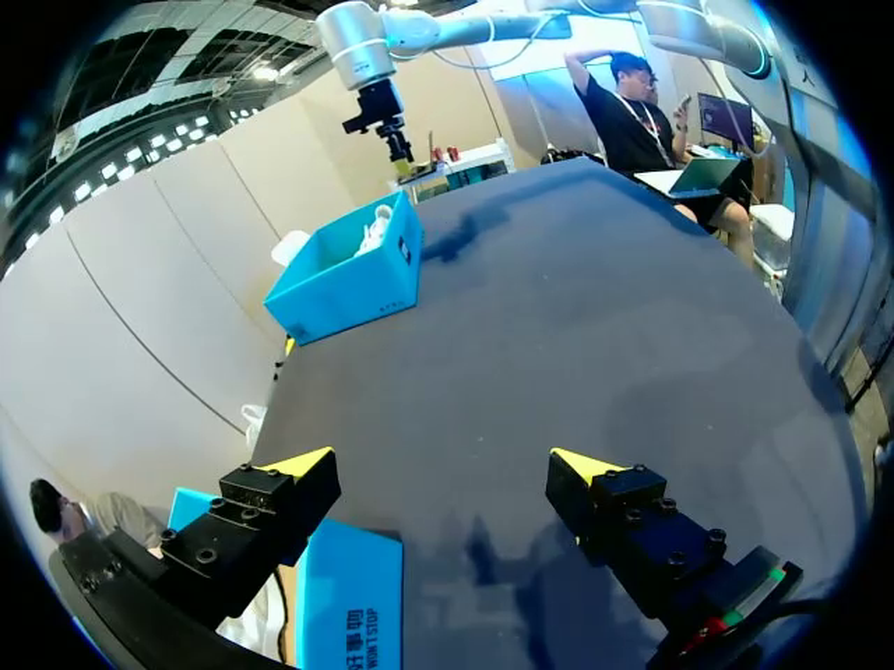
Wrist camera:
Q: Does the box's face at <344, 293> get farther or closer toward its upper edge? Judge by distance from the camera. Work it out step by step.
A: Normal (right, down, forward): (0.05, 0.71, -0.71)
Result: Closer.
